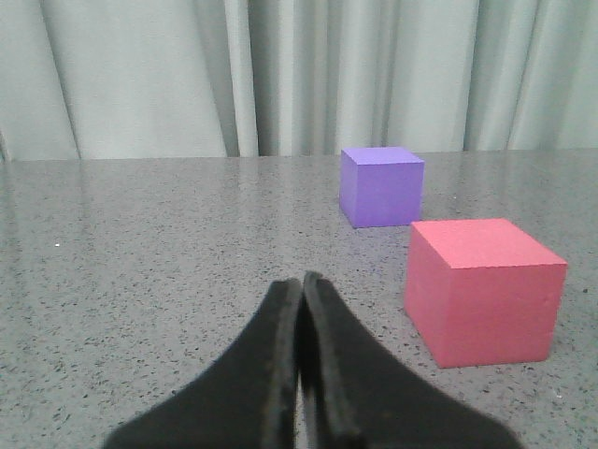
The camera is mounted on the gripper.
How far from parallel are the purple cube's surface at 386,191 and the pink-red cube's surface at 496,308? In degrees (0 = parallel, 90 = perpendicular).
4 degrees.
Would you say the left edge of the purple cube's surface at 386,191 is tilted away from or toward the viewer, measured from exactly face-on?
Toward.
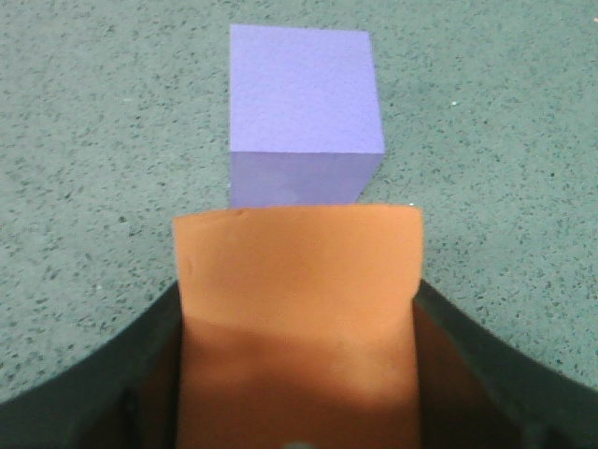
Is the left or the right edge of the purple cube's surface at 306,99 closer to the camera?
Left.
